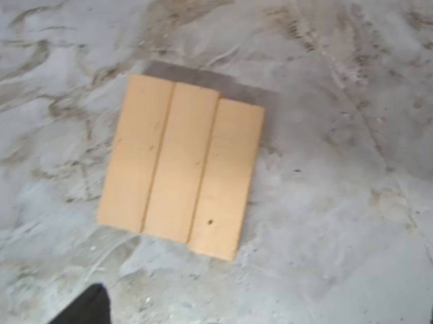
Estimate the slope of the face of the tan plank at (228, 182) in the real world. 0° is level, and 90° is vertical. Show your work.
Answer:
Normal (right, down, forward): [-0.19, 0.07, -0.98]
Up: [-0.18, 0.07, -0.98]
Result: 1°
